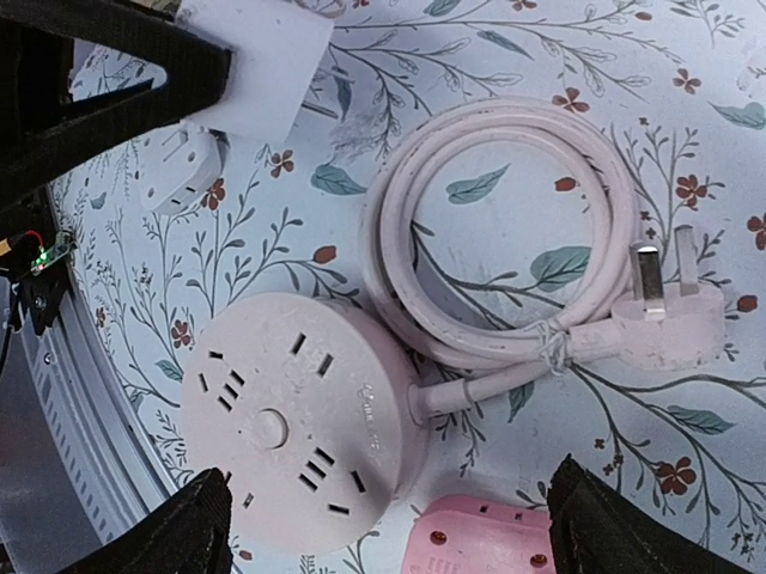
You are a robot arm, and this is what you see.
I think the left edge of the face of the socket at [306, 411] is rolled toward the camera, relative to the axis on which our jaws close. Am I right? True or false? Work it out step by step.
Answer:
Normal (right, down, forward): x=-0.36, y=-0.13, z=-0.92
Line between the fingertips: x=1.00, y=-0.02, z=-0.01
Result: False
